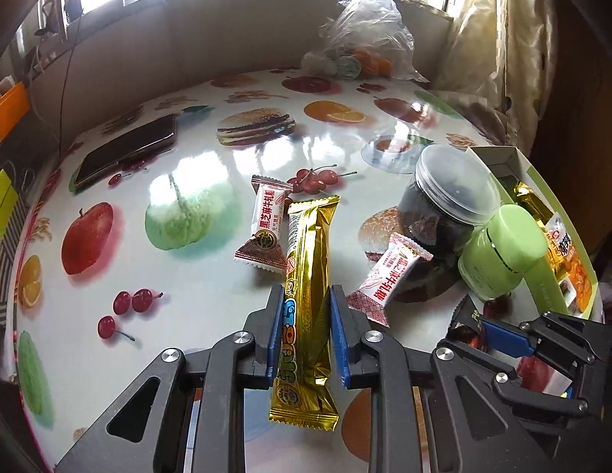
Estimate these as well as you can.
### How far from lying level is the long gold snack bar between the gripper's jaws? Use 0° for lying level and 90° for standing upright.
7°

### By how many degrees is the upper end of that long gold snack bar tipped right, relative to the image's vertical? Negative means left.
3

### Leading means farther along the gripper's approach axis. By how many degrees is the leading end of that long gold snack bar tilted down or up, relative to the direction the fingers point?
48° up

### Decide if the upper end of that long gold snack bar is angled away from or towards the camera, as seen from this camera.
away from the camera

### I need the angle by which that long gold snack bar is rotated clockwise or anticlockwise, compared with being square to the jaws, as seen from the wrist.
4° clockwise

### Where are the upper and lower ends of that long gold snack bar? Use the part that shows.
column 312, row 194 and column 299, row 430

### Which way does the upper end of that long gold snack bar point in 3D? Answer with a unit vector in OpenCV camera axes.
[0.05, -0.90, 0.43]

